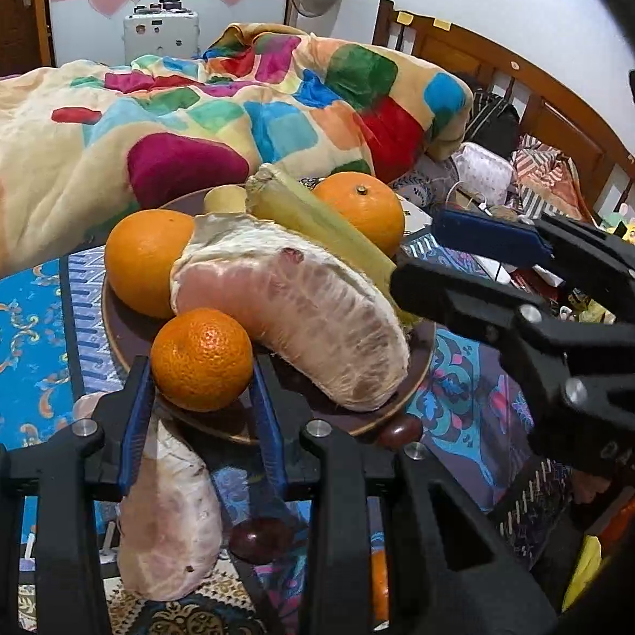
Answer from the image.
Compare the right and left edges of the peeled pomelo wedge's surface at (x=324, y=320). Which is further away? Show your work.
Normal (right, down, forward): x=0.16, y=0.10, z=-0.98
Result: right
